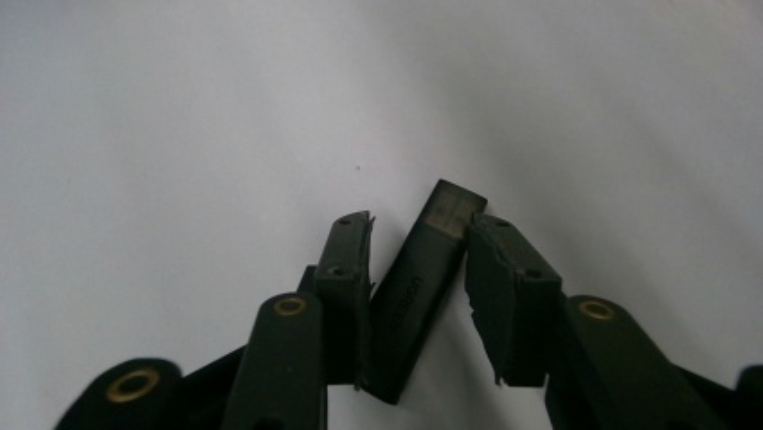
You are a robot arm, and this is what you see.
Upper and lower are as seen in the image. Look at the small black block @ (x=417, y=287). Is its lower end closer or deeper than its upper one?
Closer.
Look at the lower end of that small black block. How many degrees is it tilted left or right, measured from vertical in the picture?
23° left.
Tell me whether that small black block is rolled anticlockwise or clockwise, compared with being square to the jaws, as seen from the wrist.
Clockwise.
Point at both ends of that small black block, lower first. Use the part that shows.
(x=370, y=394) and (x=460, y=186)
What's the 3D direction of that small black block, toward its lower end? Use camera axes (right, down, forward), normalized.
(-0.42, 0.87, -0.27)
